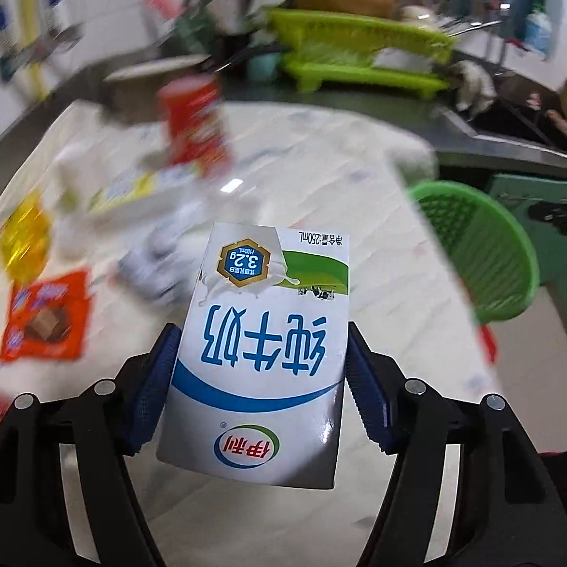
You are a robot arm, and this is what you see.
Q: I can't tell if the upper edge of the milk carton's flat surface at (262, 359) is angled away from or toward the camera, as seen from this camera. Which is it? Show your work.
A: Normal (right, down, forward): x=0.06, y=-0.43, z=-0.90
Result: Away.
